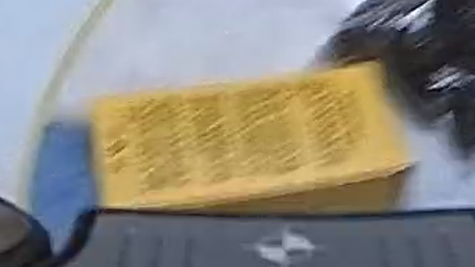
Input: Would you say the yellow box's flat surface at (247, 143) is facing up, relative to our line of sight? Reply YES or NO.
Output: YES
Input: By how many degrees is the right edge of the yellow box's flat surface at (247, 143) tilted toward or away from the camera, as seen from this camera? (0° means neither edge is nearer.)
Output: 2 degrees away from the camera
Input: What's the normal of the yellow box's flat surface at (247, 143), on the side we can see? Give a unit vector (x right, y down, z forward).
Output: x=0.02, y=-0.43, z=-0.90
